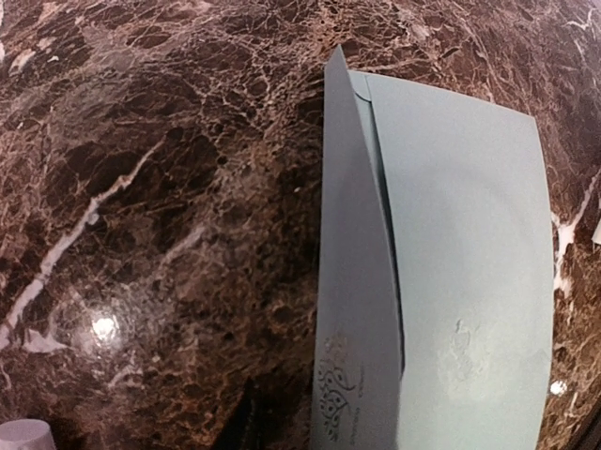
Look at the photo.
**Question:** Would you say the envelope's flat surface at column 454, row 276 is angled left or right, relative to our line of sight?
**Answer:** Right

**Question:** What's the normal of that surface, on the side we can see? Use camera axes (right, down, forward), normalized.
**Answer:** (0.18, -0.19, -0.96)

